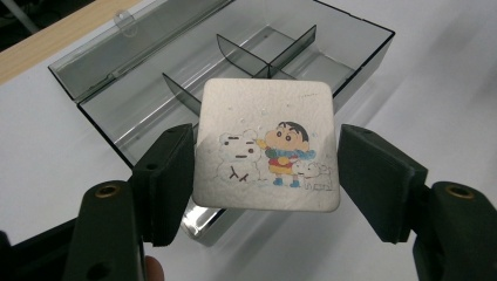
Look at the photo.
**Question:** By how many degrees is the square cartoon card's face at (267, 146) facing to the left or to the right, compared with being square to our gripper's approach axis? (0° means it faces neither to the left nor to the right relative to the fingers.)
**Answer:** 1 degree to the left

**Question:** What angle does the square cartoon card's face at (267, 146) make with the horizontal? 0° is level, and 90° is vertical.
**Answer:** 11 degrees

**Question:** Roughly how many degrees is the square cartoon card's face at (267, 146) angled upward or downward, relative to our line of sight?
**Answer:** 19 degrees upward

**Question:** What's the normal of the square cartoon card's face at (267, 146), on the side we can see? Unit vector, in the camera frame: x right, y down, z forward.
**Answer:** x=-0.02, y=-0.36, z=-0.93

